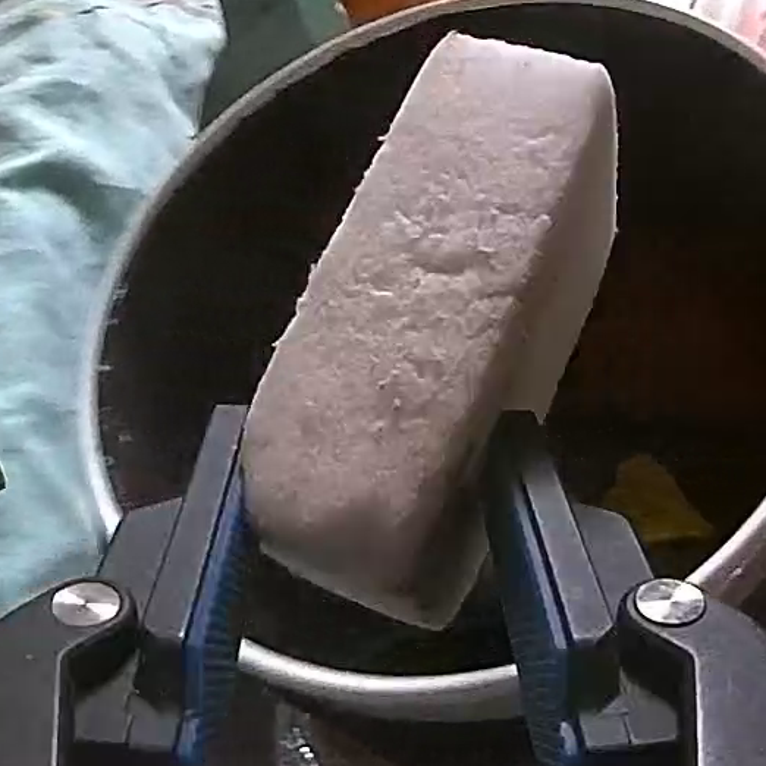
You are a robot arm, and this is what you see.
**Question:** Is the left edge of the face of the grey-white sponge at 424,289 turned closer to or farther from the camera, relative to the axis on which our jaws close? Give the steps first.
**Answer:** Normal (right, down, forward): (-0.22, -0.41, -0.89)
Line between the fingertips: (1.00, 0.00, 0.02)
Result: farther from the camera

